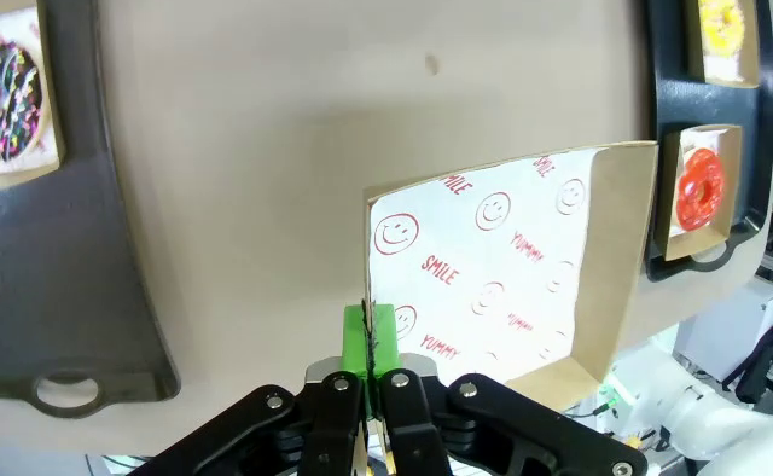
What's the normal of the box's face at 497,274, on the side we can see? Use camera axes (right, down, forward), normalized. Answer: x=0.37, y=0.38, z=-0.85
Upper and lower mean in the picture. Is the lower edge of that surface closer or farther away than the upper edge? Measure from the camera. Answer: farther away
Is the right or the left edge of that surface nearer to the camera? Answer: left
